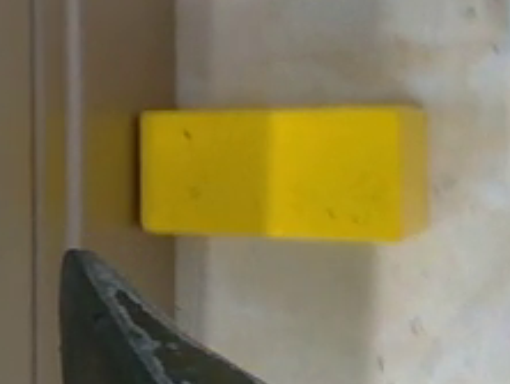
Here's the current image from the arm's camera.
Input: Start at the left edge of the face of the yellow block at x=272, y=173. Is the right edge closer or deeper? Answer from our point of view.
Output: Closer
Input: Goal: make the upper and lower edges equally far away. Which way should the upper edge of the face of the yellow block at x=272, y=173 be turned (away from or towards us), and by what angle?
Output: Turn it 4 degrees away from us
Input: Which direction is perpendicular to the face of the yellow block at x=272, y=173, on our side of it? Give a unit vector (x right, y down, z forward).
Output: (-0.33, 0.08, -0.94)
